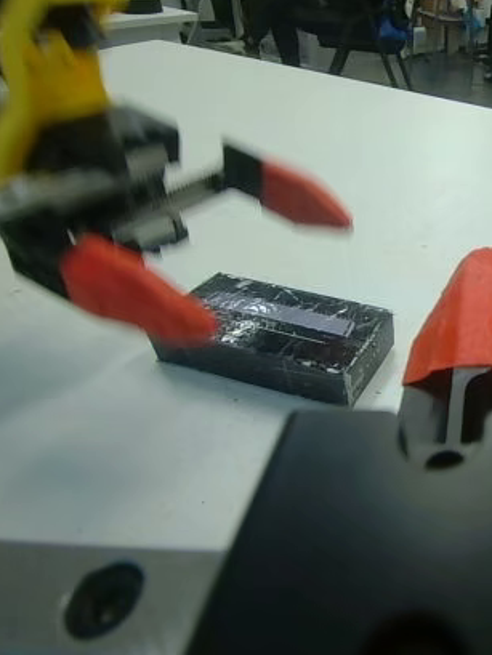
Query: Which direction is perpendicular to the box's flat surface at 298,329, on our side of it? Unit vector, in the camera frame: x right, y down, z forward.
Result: x=-0.21, y=-0.76, z=-0.62
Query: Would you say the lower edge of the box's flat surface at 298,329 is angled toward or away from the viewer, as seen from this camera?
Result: toward the viewer
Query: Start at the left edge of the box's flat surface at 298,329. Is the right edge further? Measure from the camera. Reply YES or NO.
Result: NO
